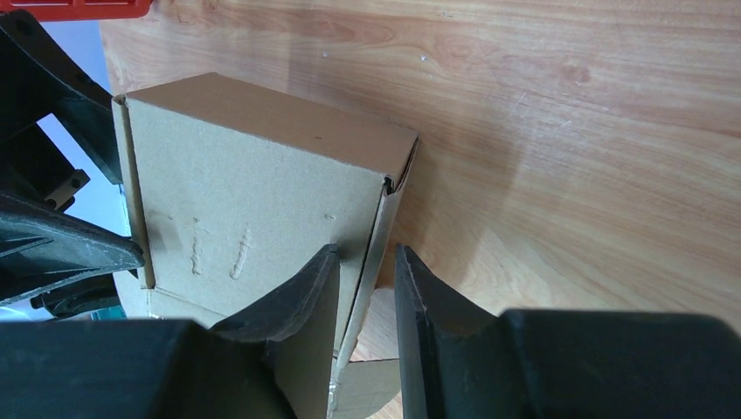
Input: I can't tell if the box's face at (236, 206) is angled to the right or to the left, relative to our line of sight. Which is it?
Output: left
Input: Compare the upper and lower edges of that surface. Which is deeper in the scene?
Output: lower
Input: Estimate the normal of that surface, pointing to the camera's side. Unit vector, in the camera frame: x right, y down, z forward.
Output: [-0.23, 0.46, -0.86]
